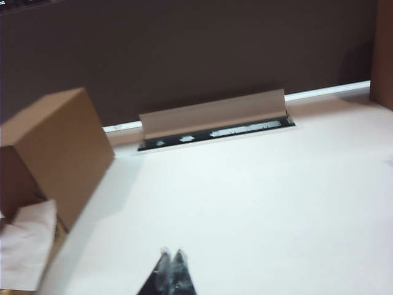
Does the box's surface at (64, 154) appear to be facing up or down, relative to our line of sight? up
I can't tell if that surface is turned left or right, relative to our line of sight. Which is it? right
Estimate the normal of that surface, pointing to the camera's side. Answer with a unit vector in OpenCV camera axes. x=0.97, y=-0.16, z=-0.18
